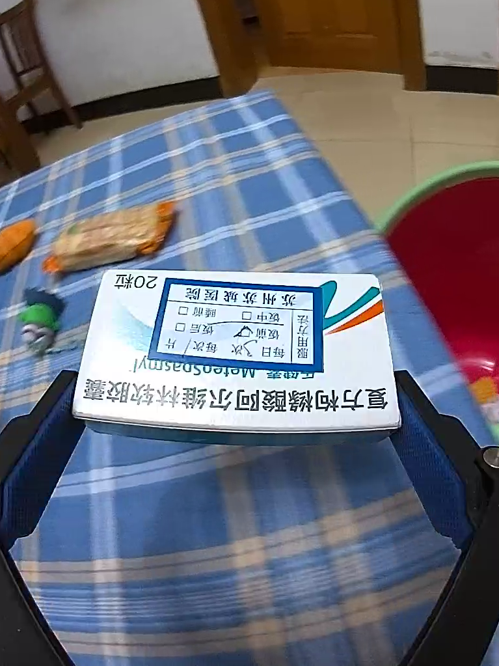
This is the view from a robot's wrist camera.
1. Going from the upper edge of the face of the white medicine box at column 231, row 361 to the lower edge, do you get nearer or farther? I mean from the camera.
Nearer.
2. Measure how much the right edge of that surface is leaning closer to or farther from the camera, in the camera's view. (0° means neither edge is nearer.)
0 deg.
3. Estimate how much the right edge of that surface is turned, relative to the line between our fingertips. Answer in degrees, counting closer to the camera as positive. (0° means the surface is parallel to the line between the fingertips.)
0
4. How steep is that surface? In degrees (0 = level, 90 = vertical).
18 deg.
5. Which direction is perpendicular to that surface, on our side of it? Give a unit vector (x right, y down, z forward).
[0.03, -0.45, -0.89]
